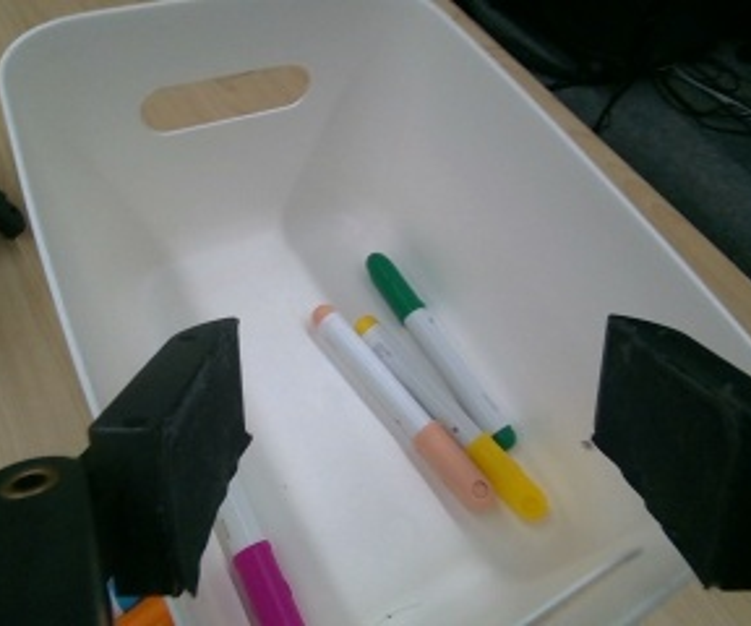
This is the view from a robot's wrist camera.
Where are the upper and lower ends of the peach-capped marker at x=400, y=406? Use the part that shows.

x=314, y=310 and x=491, y=507

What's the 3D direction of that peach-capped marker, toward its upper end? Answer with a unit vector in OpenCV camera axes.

[-0.65, -0.68, 0.35]

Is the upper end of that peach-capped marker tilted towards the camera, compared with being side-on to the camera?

No.

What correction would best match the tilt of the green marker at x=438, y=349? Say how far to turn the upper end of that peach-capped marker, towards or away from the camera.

Turn it 1° away from the camera.

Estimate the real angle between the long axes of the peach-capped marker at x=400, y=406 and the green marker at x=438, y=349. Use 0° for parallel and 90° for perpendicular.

8°.

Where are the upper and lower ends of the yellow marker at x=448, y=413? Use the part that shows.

x=360, y=319 and x=545, y=516

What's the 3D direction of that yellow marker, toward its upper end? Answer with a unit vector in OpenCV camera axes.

[-0.64, -0.66, 0.39]

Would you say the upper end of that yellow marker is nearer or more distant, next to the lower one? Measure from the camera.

More distant.

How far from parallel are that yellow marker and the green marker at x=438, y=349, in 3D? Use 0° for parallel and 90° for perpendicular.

8°.

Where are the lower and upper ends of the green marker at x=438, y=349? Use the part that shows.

x=510, y=447 and x=370, y=255

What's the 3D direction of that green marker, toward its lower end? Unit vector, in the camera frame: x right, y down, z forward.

[0.53, 0.76, -0.37]

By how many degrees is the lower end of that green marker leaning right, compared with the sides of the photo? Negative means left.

36

